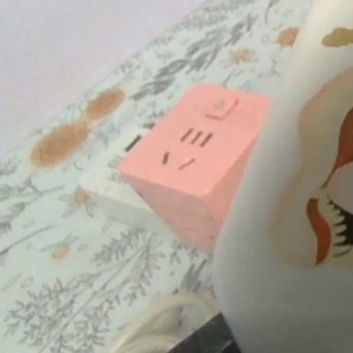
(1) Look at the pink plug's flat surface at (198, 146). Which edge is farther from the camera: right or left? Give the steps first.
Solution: Normal (right, down, forward): (-0.49, -0.59, -0.64)
Result: the left edge
